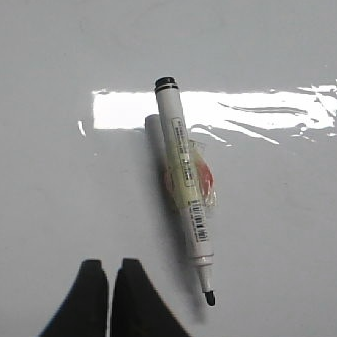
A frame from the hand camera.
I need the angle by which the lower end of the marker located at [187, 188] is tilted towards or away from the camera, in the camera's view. 10° towards
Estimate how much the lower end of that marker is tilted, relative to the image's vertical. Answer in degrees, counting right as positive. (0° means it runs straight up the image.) 12
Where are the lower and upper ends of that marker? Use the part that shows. [213, 305] and [163, 77]
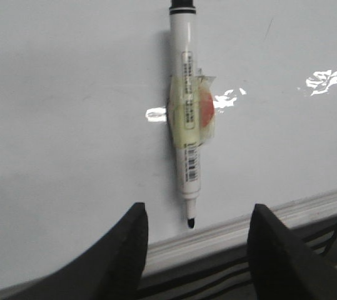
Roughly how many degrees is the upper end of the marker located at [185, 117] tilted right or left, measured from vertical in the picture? 2° left
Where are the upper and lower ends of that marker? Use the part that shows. [180, 0] and [190, 227]
